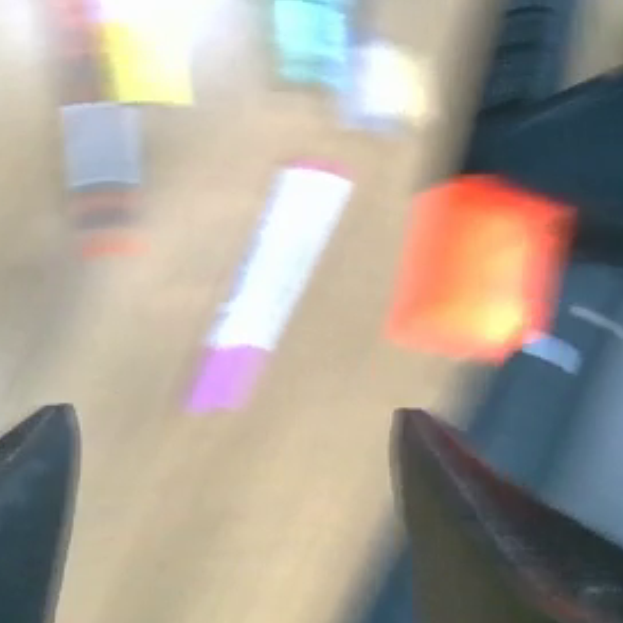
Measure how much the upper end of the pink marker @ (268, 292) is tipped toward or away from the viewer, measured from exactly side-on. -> Away from the viewer by 10 degrees
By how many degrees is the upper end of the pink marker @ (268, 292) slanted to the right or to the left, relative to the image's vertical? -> To the right by 26 degrees
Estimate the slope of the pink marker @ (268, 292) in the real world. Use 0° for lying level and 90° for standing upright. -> 0 degrees
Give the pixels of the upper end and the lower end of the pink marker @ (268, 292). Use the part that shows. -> (329, 165) and (207, 418)
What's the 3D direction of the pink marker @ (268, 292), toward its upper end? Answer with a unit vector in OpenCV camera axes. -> x=0.42, y=-0.89, z=0.18
